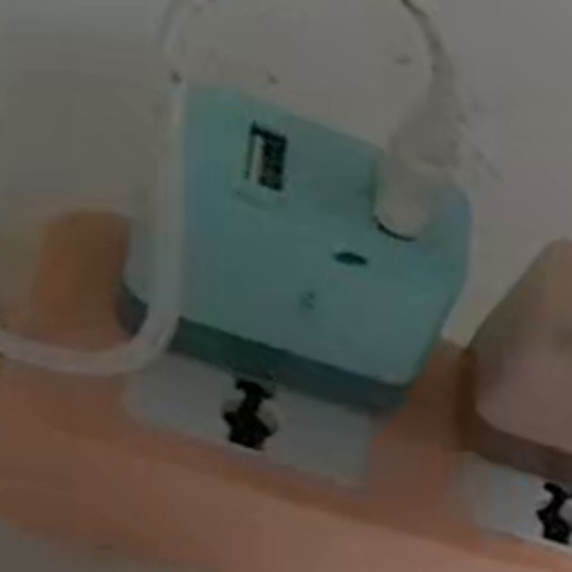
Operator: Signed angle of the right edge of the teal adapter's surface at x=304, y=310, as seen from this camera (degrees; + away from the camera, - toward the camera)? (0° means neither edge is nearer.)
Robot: -6
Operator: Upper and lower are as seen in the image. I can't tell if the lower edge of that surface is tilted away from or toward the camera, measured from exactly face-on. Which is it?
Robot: Away
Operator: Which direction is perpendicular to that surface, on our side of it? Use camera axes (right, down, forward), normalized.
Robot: x=-0.08, y=0.74, z=-0.66
